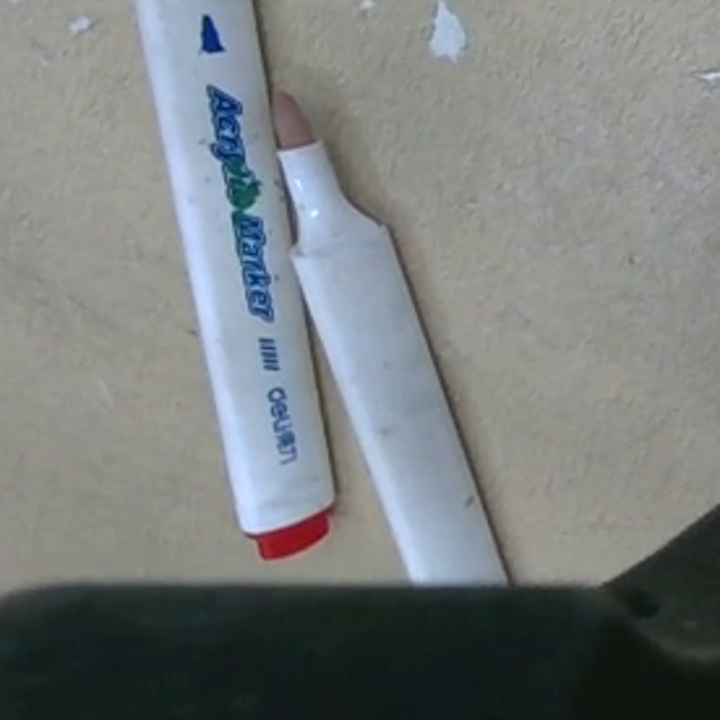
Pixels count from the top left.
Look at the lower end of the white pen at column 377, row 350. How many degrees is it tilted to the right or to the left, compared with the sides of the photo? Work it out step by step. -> Ends: lower column 467, row 598; upper column 286, row 92
Result: Right by 20 degrees.
